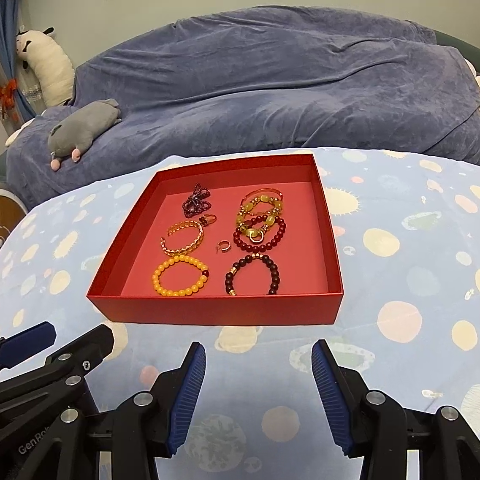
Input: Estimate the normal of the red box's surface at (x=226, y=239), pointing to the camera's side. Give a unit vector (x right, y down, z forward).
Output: [-0.17, -0.71, -0.68]
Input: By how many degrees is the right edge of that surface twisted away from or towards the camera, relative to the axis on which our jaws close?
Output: 7° towards
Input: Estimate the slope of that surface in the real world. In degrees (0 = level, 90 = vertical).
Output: 0°
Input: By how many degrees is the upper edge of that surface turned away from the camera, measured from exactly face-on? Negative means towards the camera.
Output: 46
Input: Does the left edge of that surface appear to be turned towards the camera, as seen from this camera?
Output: no
